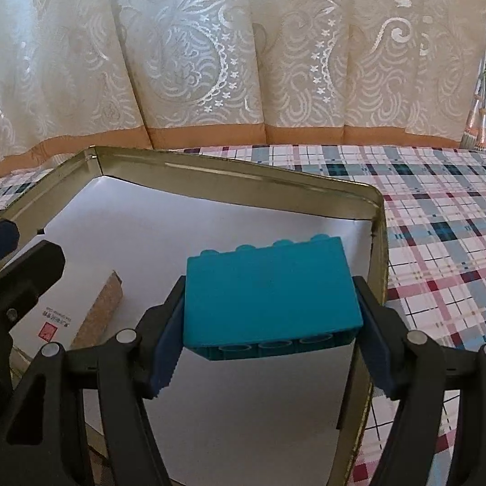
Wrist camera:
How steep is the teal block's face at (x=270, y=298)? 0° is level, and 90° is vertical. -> 12°
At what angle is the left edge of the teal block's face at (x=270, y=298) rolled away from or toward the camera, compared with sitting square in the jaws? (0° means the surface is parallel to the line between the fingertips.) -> 4° away from the camera
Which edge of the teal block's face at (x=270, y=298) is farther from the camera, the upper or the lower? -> The upper edge
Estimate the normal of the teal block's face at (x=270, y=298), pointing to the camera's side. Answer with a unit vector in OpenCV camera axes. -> [-0.15, -0.55, -0.82]
